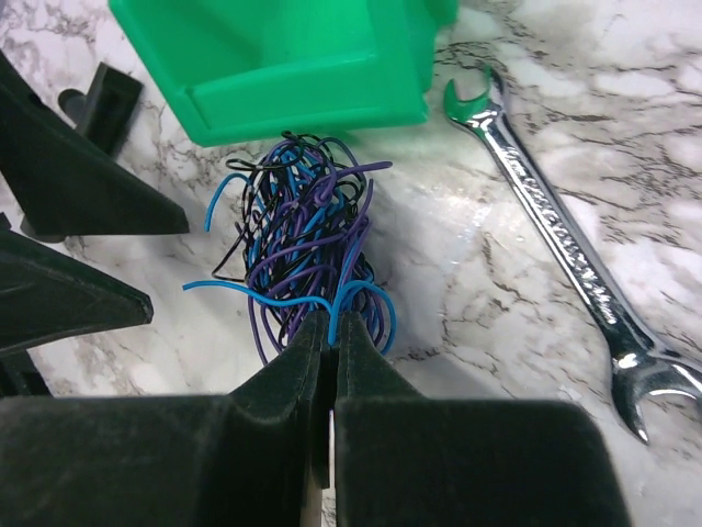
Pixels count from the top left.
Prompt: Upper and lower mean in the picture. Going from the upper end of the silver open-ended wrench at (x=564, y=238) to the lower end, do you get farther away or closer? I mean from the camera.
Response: Closer

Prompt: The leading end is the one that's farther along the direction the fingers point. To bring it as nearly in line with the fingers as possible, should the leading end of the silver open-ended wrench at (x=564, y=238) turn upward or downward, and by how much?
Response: Turn it down by 19°

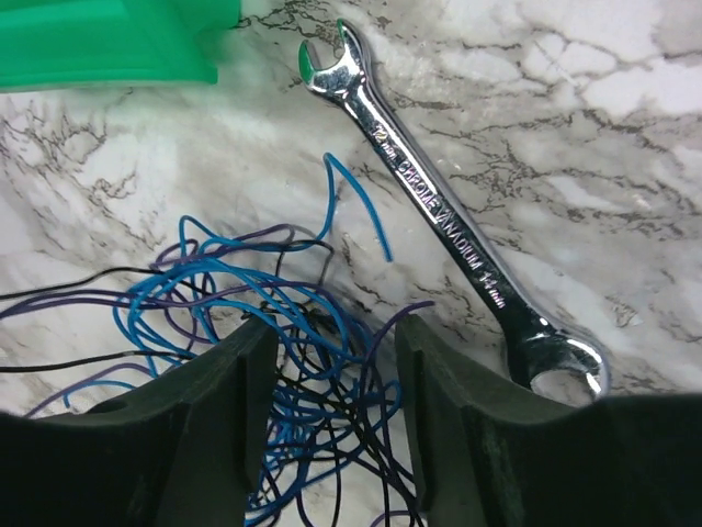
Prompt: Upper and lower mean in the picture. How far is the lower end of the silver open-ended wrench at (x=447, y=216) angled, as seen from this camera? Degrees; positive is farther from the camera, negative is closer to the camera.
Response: -5

